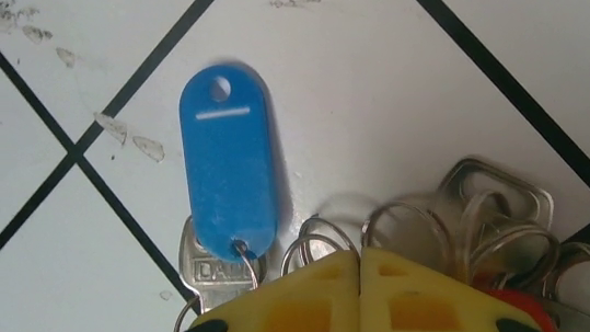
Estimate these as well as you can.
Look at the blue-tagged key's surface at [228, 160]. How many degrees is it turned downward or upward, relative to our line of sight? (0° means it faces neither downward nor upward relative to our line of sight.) Down by 8 deg
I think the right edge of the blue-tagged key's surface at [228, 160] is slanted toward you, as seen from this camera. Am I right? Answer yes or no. Yes
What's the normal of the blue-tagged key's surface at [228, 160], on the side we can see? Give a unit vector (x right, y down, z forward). [-0.31, 0.13, -0.94]
